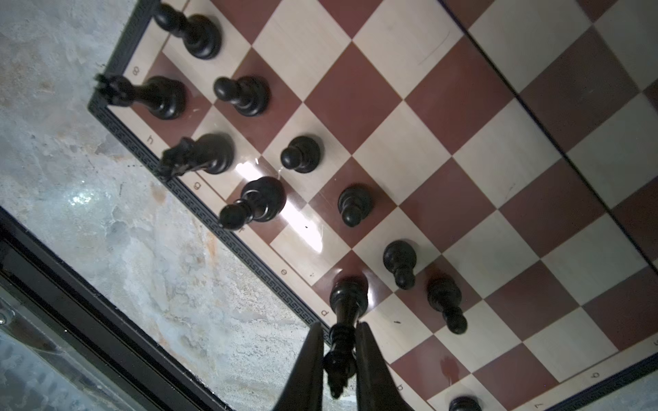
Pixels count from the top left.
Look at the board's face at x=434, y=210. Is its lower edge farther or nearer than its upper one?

farther

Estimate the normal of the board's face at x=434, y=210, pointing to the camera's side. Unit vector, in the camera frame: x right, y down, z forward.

(-0.16, 0.26, -0.95)

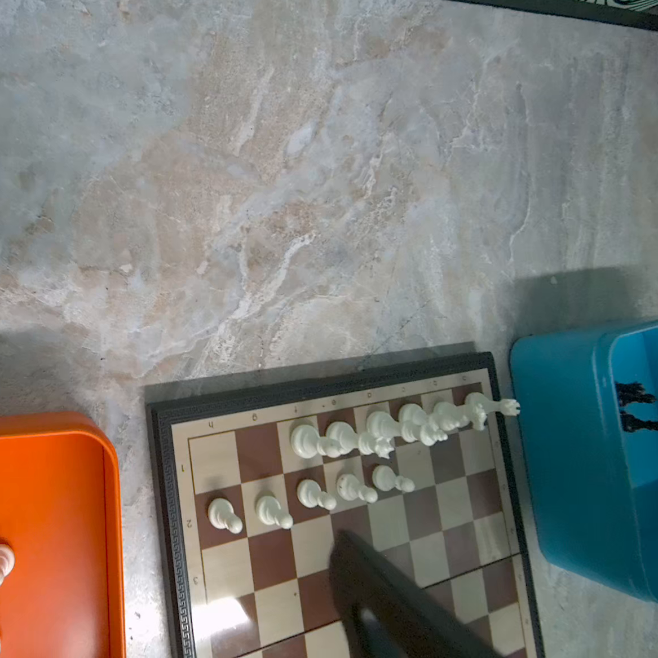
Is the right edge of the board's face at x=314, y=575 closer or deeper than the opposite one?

deeper

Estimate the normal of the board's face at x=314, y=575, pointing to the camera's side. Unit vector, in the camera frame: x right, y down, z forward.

(0.65, -0.10, -0.75)

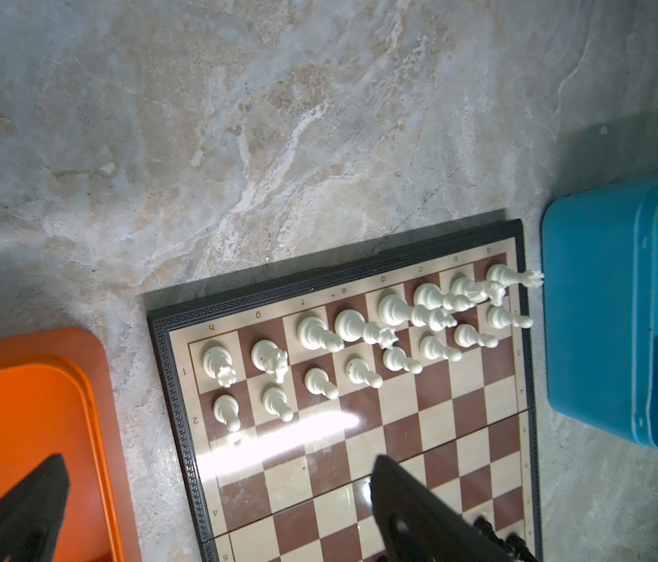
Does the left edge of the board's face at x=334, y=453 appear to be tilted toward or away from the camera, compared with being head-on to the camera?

toward the camera

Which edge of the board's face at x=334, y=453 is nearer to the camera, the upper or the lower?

the upper edge

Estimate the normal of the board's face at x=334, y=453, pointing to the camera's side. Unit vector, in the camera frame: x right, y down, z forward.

(0.53, 0.08, -0.85)

